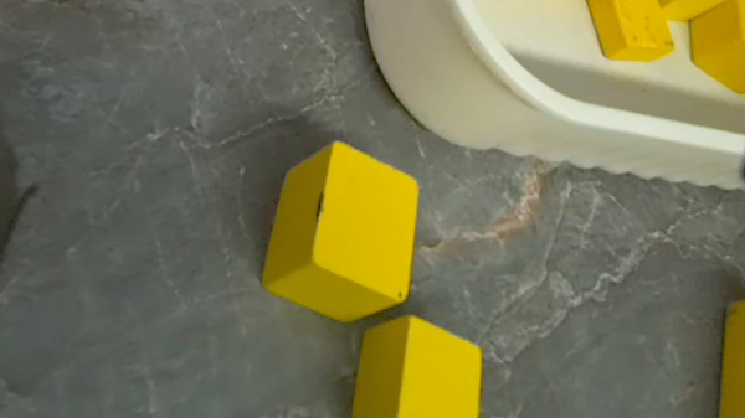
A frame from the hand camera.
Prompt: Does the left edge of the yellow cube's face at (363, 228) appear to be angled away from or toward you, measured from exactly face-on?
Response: Toward

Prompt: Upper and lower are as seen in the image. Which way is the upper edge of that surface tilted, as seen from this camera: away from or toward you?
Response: Away

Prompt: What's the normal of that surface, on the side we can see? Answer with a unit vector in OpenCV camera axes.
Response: (0.51, -0.18, -0.84)

